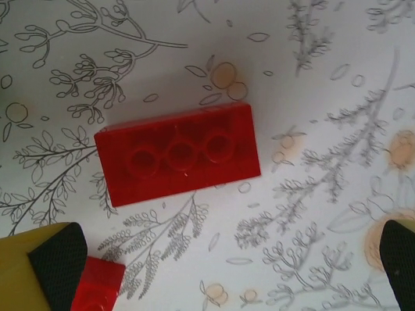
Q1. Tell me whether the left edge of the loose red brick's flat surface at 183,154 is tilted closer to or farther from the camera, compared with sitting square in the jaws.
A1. Closer

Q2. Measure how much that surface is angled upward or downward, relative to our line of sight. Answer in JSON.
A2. {"direction": "down", "degrees": 15}

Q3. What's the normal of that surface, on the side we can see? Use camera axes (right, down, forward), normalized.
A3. (0.08, 0.26, -0.96)

